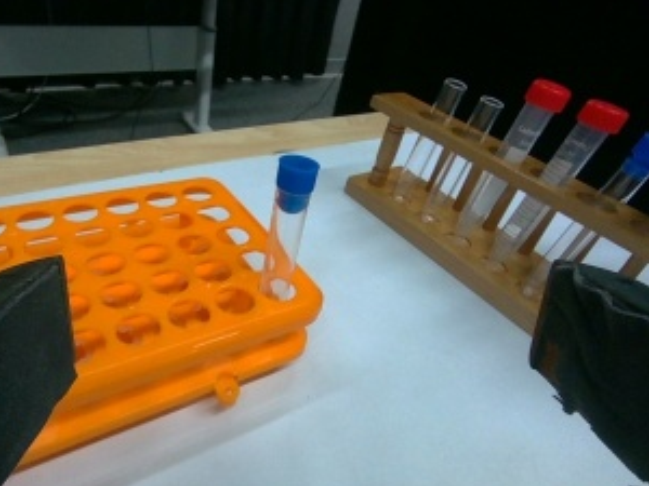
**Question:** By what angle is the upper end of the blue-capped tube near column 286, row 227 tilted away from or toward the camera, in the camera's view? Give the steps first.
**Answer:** Ends: upper column 301, row 155; lower column 272, row 297
Axis, lower to upper (right, down, forward): x=0.21, y=-0.80, z=-0.57
Result: 35° toward the camera

